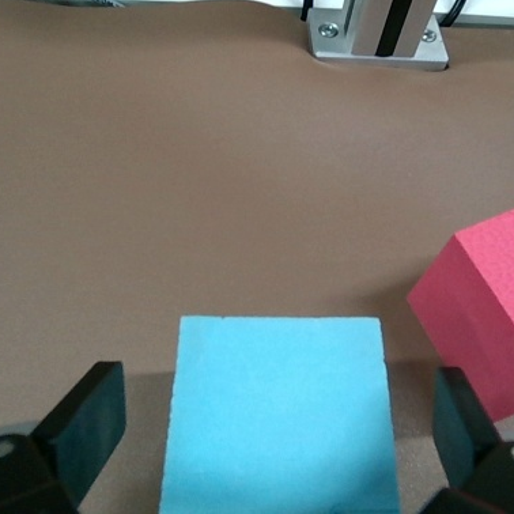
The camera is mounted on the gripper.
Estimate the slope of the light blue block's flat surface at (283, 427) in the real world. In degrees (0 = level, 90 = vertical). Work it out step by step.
Normal (right, down, forward): (0.04, -0.43, -0.90)
Up: (0.05, -0.42, -0.91)
Result: 1 degree
